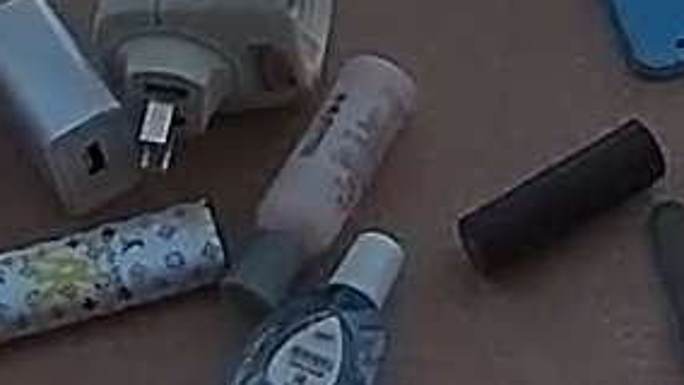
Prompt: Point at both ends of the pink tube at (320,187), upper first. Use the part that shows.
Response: (393,63) and (246,309)

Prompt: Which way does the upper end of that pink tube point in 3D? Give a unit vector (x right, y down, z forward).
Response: x=0.47, y=-0.80, z=0.37

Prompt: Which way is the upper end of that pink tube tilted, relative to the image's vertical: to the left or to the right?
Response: right

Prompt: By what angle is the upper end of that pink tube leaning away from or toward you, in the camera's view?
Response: away by 22°

